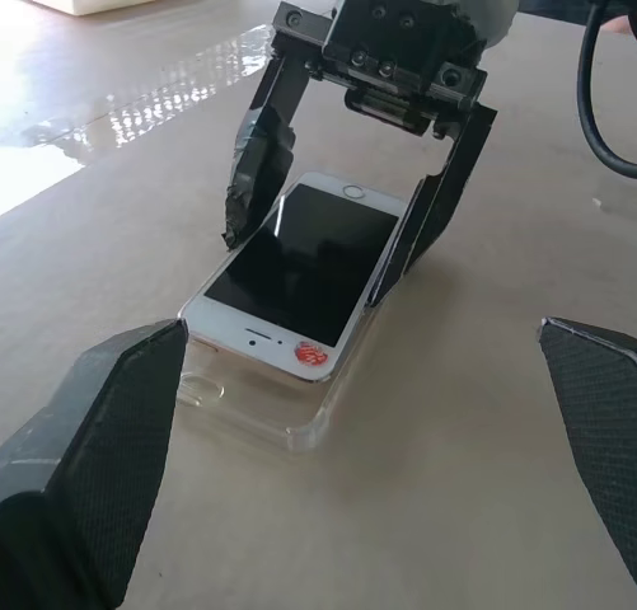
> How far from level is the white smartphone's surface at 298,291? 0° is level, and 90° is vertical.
2°
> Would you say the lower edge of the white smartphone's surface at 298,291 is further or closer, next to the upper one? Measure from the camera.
closer
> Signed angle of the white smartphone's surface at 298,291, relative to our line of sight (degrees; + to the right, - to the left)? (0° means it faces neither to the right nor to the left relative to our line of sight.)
5
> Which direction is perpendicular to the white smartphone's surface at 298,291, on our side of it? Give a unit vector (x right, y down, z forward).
[0.09, -0.71, -0.70]
